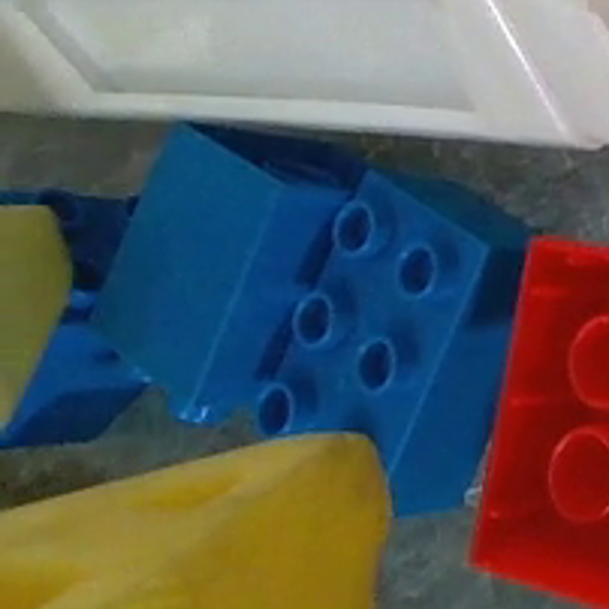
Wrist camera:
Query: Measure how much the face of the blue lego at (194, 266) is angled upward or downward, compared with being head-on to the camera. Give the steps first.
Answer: Normal (right, down, forward): x=-0.76, y=0.00, z=-0.65
Result: upward by 3°
